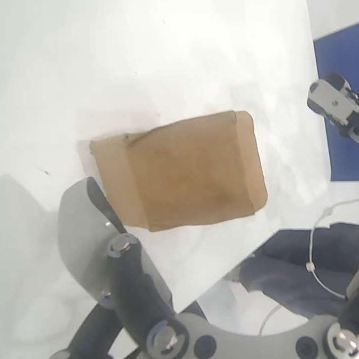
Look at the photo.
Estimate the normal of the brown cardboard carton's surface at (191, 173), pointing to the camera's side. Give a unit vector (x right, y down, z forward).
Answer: x=-0.22, y=0.24, z=-0.95
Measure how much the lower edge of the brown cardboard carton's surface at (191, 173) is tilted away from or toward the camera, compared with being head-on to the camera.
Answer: away by 13°
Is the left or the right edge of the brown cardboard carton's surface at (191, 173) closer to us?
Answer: right
